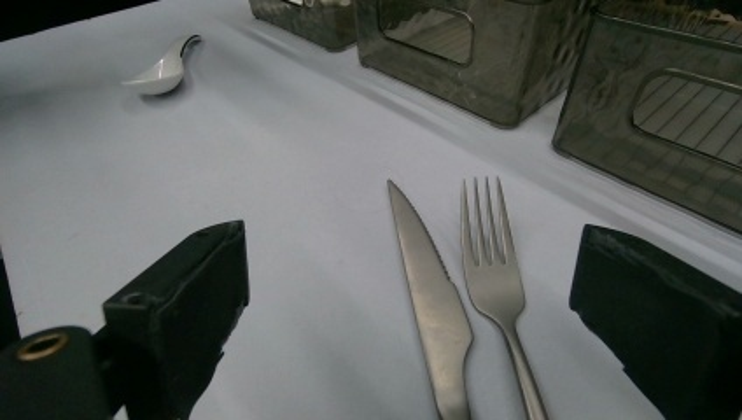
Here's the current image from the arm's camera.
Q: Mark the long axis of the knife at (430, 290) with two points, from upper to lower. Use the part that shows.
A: (398, 178) and (467, 419)
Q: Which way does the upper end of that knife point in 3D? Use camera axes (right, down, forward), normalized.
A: [-0.14, -0.72, 0.68]
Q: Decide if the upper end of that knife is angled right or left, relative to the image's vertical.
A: Left.
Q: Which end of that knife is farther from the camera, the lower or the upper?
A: The upper end.
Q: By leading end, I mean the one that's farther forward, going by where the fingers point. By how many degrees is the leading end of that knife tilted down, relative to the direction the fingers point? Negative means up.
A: -28
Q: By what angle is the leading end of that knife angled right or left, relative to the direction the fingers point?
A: Left by 9 degrees.
